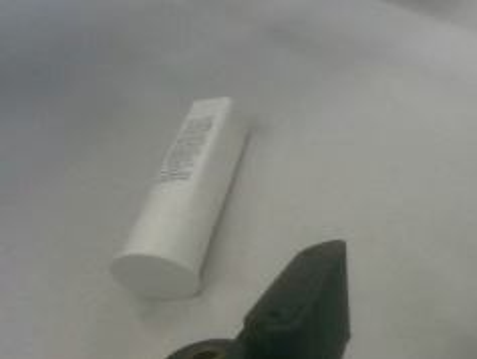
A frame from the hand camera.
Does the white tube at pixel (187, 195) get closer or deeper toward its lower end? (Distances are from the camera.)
closer

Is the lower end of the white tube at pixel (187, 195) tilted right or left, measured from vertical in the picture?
left

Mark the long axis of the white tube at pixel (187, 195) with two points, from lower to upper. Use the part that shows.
(147, 296) and (226, 97)

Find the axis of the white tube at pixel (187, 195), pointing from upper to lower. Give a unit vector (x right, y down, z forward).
(-0.22, 0.70, -0.68)

